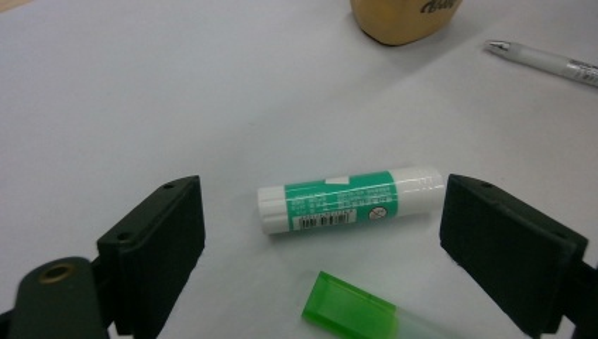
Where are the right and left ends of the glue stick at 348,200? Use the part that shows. 444,184 and 259,215
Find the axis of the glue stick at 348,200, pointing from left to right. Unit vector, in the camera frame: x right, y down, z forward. [0.99, -0.16, 0.04]
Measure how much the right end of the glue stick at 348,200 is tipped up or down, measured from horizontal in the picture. up by 10 degrees
